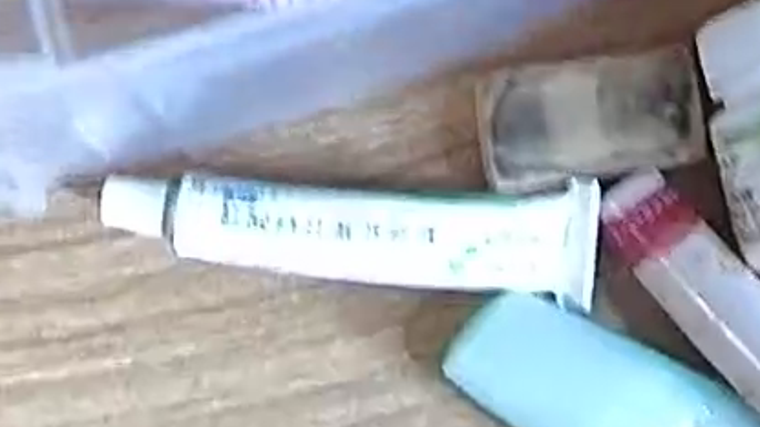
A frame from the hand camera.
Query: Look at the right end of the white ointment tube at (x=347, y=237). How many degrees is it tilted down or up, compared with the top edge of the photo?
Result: 5° down
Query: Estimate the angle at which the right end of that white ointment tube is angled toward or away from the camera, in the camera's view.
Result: 1° away from the camera
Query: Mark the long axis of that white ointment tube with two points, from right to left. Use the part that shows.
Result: (x=598, y=247) and (x=98, y=200)
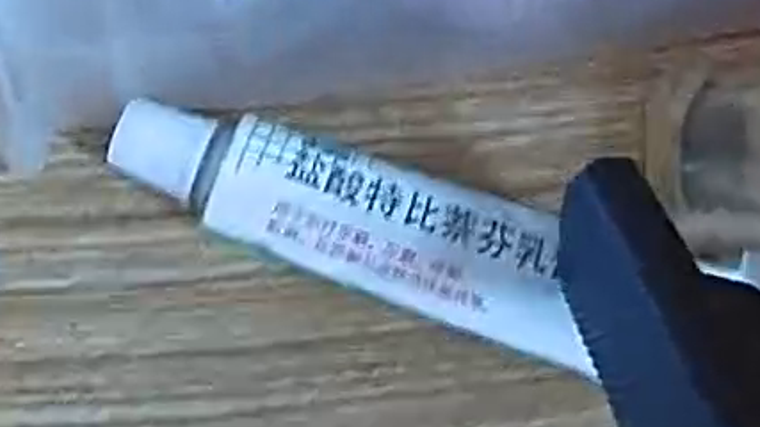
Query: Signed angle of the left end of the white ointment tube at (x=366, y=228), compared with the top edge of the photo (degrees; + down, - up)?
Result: -22
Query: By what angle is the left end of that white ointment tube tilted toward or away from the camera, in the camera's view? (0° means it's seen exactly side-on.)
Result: 2° toward the camera
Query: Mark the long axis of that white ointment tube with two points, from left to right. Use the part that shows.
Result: (x=117, y=122) and (x=618, y=324)
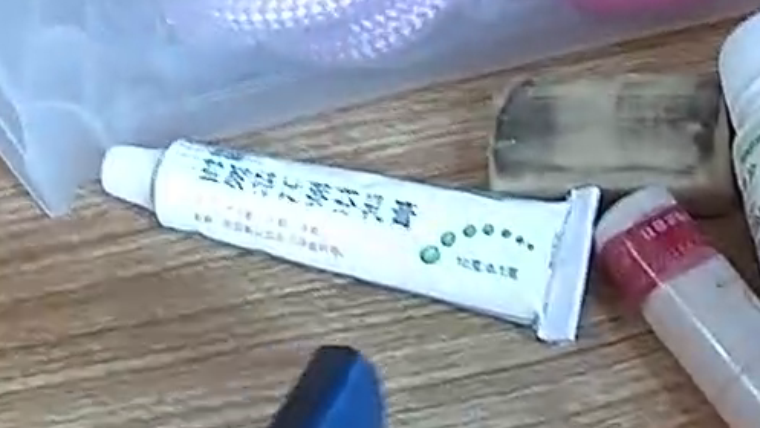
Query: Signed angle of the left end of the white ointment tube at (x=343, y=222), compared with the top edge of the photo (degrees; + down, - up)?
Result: -14
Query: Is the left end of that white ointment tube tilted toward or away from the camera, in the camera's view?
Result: away from the camera
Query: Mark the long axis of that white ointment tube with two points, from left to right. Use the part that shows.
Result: (x=103, y=158) and (x=587, y=278)
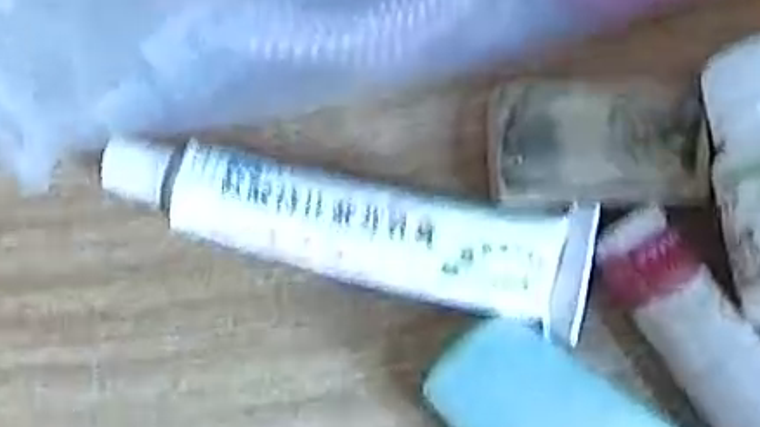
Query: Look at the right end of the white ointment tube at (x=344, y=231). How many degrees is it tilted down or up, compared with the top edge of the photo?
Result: 15° down
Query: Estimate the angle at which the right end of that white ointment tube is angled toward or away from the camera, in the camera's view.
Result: 1° away from the camera
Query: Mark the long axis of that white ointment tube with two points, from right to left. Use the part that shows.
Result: (x=591, y=287) and (x=103, y=155)
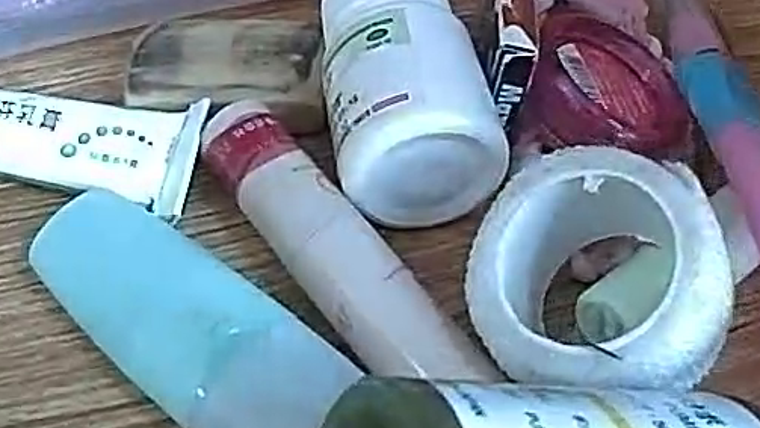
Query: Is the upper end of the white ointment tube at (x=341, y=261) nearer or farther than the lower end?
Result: farther
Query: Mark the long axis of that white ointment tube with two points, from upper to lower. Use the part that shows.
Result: (x=217, y=113) and (x=468, y=405)
